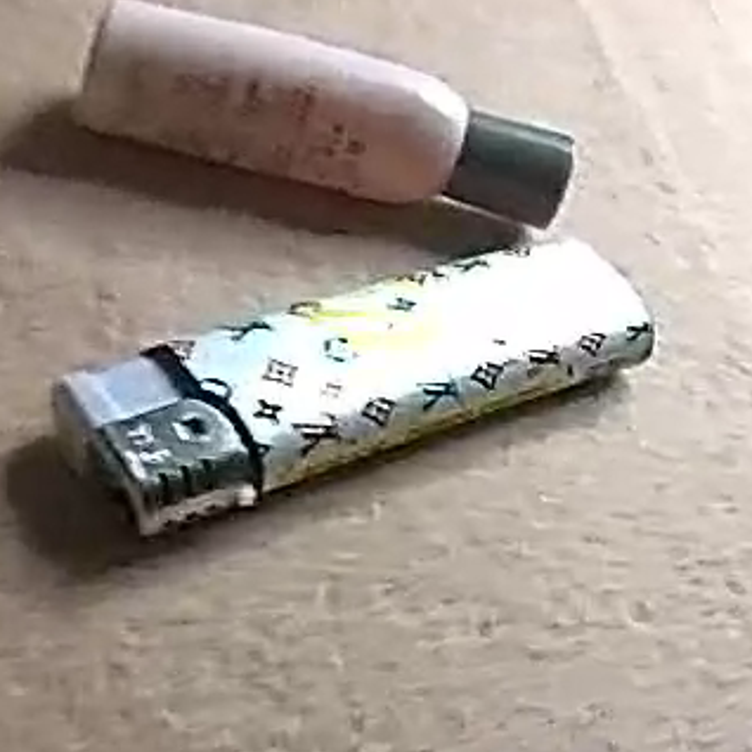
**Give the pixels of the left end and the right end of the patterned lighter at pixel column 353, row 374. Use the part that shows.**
column 71, row 475 and column 640, row 286

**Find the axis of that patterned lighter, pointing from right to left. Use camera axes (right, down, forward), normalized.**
(-0.80, 0.27, -0.54)

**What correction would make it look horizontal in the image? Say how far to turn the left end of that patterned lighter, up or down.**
Turn it up by 18°

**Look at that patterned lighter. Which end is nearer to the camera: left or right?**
Left

